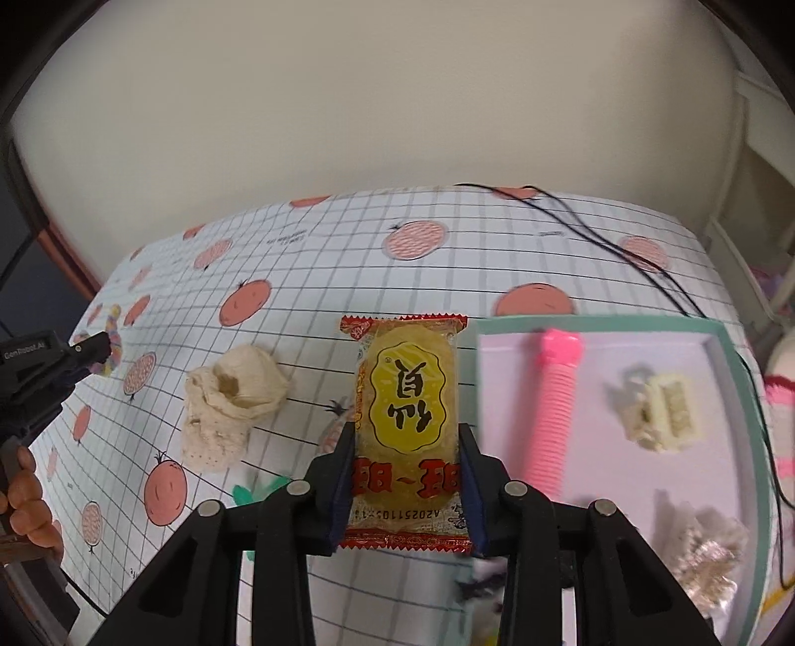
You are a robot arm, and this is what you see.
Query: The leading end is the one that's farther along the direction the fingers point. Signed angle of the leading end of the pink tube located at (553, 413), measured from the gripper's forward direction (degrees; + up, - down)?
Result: 48
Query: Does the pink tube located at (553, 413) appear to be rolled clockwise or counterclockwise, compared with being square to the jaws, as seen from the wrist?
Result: clockwise
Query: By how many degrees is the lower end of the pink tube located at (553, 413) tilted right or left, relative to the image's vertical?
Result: 10° left
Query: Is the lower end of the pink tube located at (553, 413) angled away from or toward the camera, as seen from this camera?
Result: toward
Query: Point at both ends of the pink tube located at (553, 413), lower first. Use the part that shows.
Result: (535, 496) and (563, 329)
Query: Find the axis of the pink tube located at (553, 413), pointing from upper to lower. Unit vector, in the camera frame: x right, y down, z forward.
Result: (-0.35, 0.79, -0.49)
